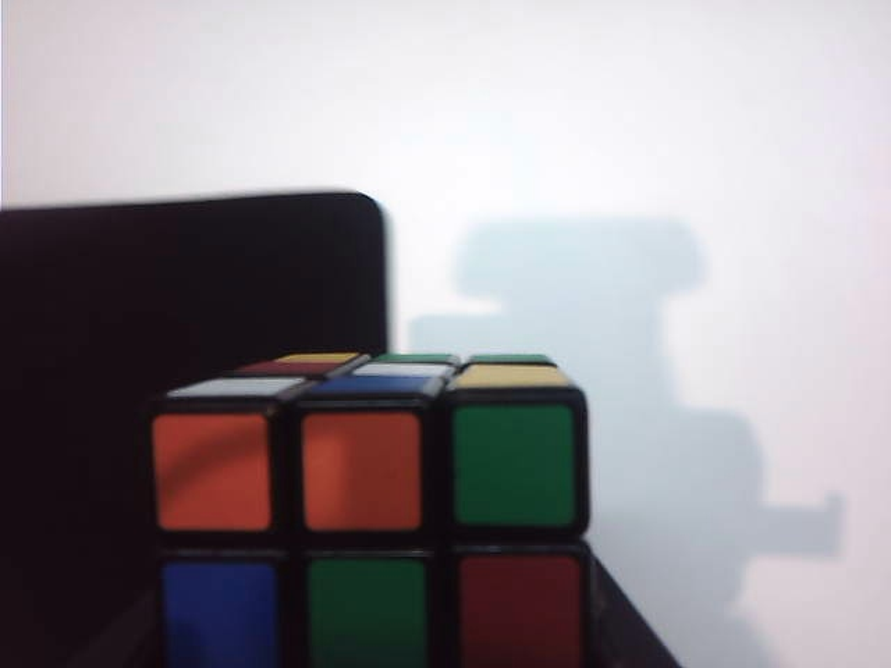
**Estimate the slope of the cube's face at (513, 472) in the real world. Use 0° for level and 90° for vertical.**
8°

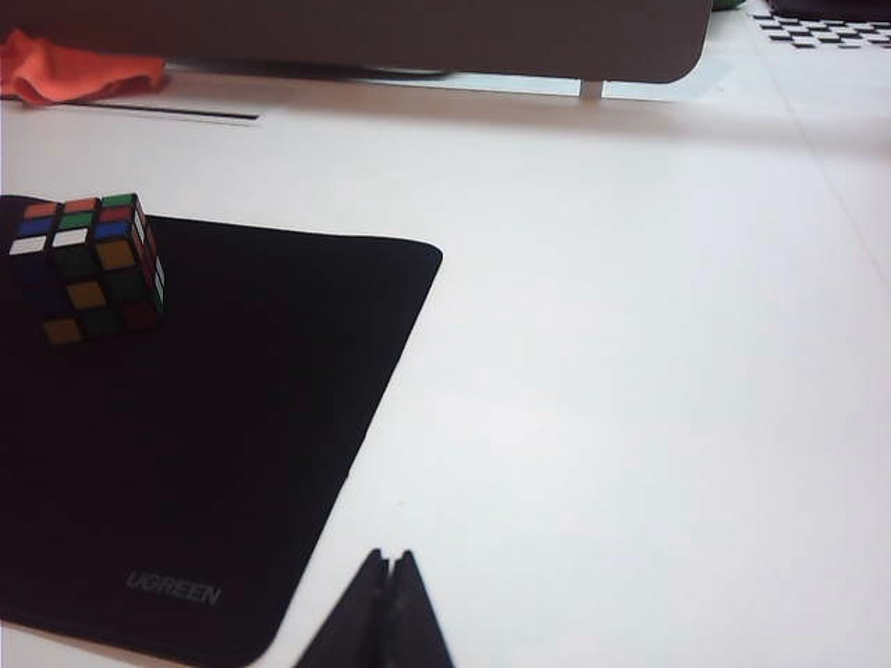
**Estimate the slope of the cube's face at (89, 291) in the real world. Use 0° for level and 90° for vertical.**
90°

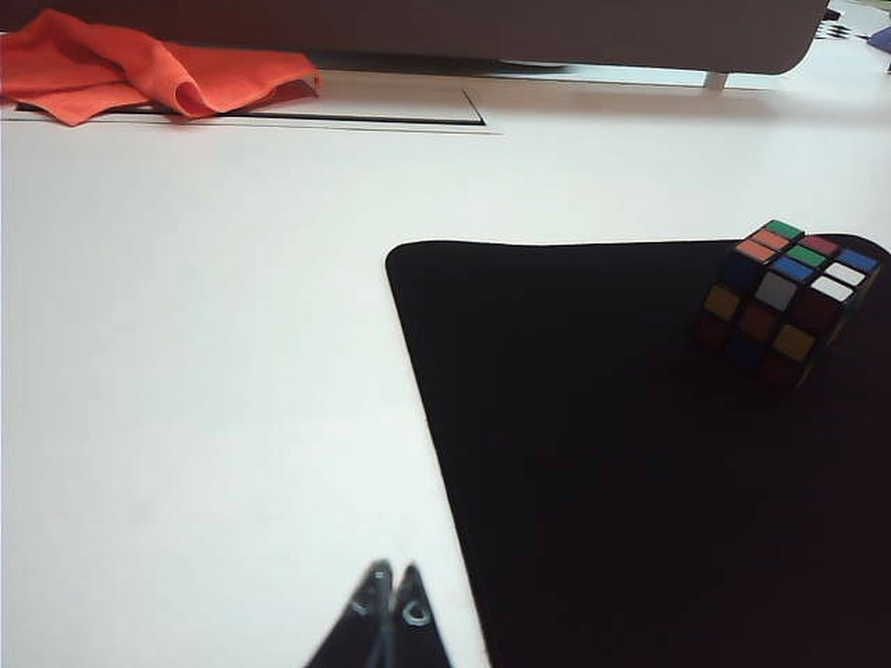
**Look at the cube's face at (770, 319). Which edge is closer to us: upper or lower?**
the upper edge

